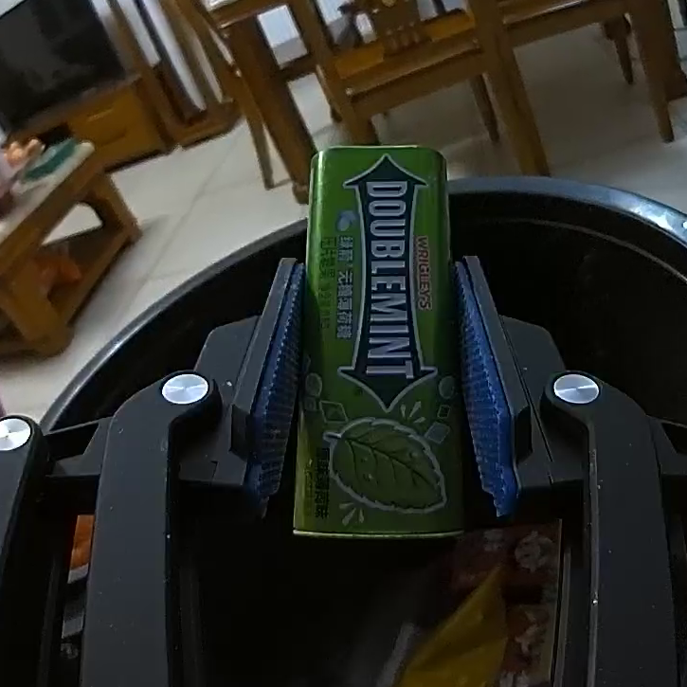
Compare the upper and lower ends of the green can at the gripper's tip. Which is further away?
The upper end
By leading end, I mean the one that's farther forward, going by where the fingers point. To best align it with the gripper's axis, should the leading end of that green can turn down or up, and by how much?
Turn it 49° down
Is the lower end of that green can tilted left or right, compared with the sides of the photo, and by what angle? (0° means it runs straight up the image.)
1° right
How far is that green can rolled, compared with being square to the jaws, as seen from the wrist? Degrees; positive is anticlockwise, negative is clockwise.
2
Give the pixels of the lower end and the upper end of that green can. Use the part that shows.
<383, 537> and <373, 146>
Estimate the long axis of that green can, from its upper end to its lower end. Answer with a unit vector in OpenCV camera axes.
x=0.01, y=0.99, z=-0.13
